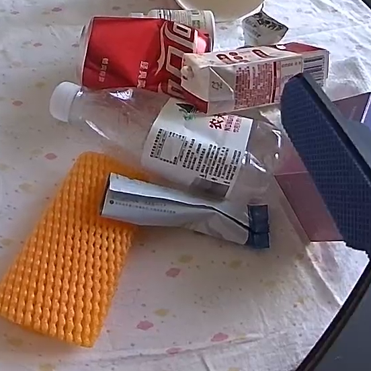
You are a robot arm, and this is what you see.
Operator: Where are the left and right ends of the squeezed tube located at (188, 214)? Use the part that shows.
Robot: (103, 192) and (274, 229)
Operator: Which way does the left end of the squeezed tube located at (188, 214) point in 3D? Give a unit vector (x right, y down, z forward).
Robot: [-0.90, -0.25, -0.36]
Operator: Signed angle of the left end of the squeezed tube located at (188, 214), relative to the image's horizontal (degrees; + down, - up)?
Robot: -12
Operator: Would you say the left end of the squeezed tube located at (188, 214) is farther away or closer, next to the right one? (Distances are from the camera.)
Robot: closer
